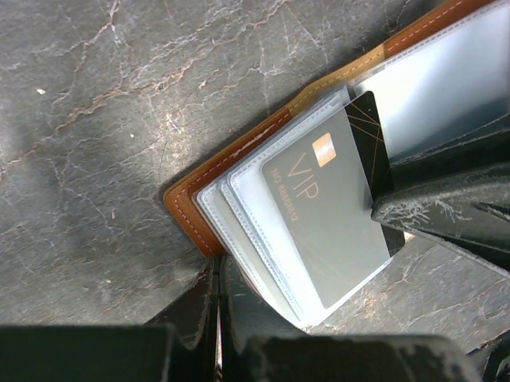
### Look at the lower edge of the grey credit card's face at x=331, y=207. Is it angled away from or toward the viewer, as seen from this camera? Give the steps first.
Normal (right, down, forward): [0.45, 0.31, -0.84]
Result: Away

